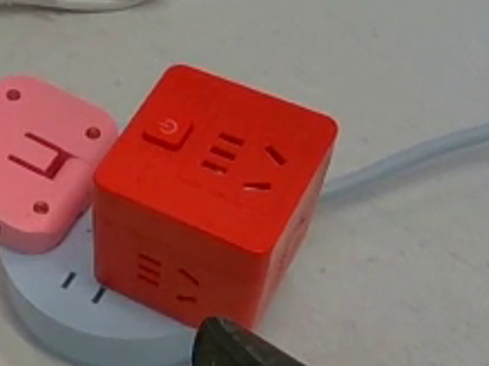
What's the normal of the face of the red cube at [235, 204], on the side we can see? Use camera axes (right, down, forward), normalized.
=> x=0.12, y=-0.59, z=-0.80
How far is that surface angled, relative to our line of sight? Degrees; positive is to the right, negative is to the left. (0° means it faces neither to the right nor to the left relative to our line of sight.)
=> 8
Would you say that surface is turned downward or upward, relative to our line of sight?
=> up
